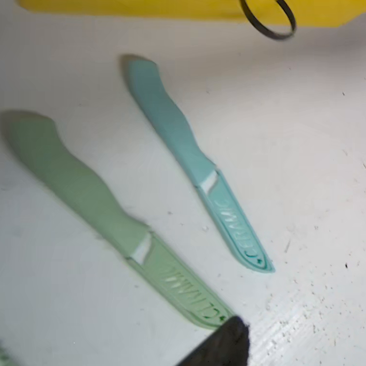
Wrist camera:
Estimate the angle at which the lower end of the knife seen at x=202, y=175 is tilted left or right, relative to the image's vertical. 32 deg right
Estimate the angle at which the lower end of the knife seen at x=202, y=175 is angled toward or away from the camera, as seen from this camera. 2 deg away from the camera
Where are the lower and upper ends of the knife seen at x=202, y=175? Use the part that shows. x=265, y=277 and x=128, y=56
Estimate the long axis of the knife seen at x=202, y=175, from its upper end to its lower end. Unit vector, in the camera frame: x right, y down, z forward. x=0.51, y=0.86, z=0.03
